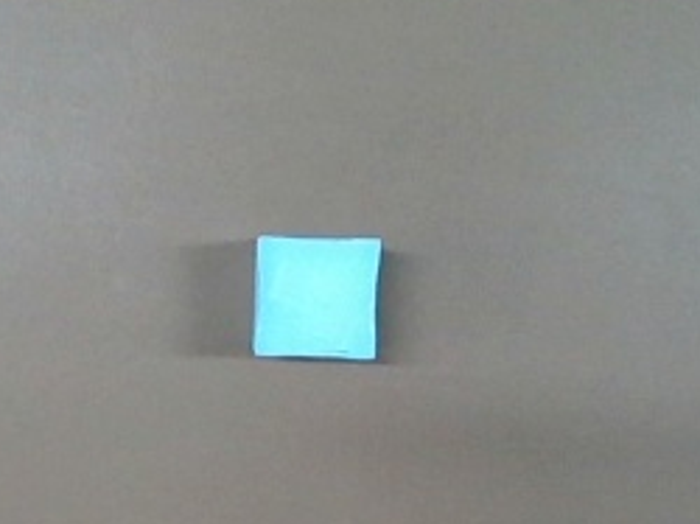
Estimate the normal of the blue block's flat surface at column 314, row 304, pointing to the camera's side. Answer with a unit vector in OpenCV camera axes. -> x=0.08, y=0.12, z=-0.99
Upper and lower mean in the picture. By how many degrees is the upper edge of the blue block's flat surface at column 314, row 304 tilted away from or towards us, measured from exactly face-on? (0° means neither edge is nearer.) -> towards by 9°
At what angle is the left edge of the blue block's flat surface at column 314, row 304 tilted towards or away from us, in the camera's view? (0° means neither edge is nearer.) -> towards by 3°
